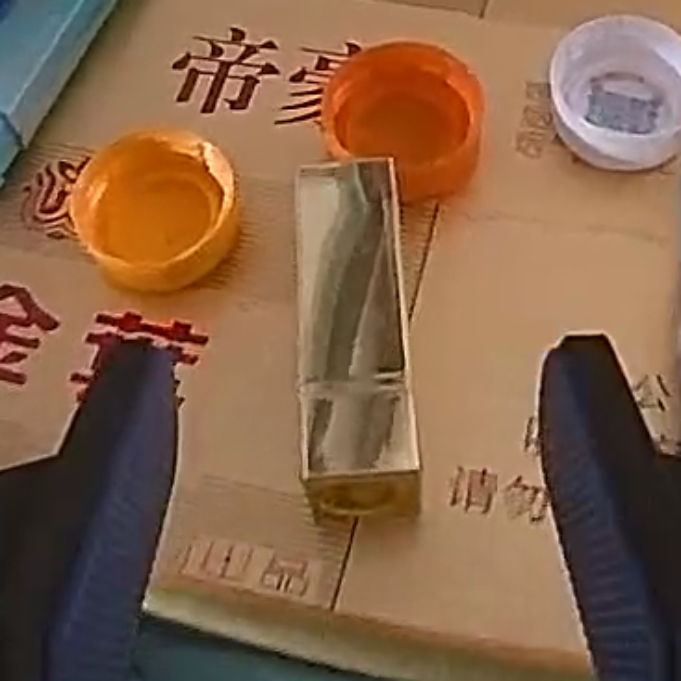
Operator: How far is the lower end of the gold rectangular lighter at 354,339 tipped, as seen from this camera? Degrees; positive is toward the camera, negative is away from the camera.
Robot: 29
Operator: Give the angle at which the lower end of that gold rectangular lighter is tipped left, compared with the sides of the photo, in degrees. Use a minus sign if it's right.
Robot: -4
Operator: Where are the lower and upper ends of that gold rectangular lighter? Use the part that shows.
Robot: 366,518 and 342,161
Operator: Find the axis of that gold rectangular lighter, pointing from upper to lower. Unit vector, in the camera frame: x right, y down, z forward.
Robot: x=0.05, y=0.88, z=-0.47
